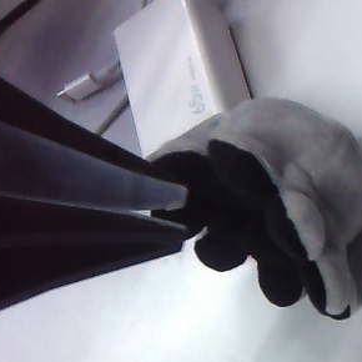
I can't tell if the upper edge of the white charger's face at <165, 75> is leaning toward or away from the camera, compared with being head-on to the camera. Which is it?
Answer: away from the camera
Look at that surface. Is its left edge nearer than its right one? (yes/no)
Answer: no
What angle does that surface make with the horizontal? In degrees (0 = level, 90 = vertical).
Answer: 0°
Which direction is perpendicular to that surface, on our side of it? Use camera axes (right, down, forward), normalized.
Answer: (-0.65, -0.29, -0.70)
